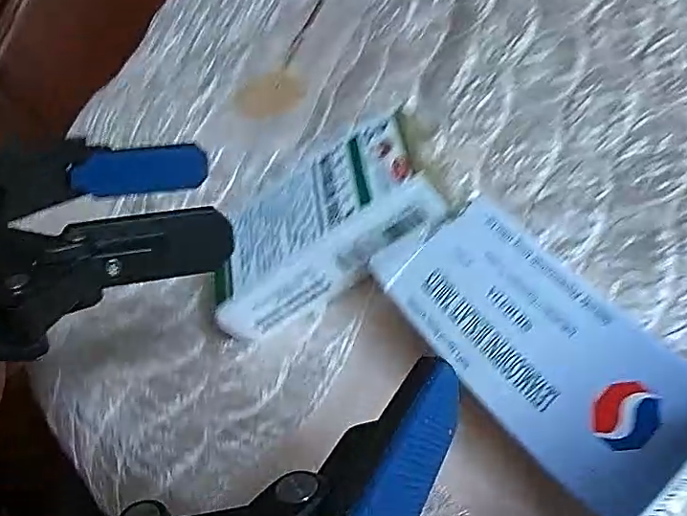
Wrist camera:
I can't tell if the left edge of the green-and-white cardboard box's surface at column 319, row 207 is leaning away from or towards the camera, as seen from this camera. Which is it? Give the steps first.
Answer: Normal (right, down, forward): (-0.59, -0.46, -0.67)
Result: Away from the camera.
